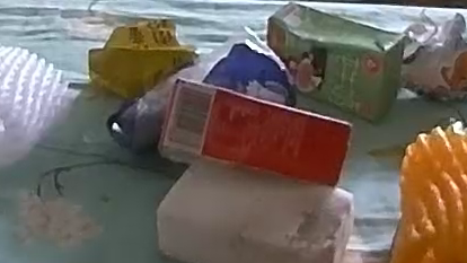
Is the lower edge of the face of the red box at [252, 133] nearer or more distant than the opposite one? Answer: more distant
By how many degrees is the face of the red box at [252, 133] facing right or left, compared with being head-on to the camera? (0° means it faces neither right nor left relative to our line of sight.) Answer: left by 7 degrees
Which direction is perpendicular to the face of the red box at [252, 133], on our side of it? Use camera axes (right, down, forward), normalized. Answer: x=-0.15, y=0.15, z=-0.98
